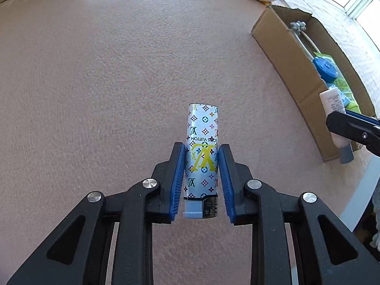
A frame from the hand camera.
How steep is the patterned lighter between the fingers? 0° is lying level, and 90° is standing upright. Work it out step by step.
Ends: upper (203,103); lower (198,218)
Axis, lower to upper (right, down, forward): x=0.06, y=-0.97, z=0.24
Up: x=0.24, y=-0.27, z=-0.93
Result: 3°

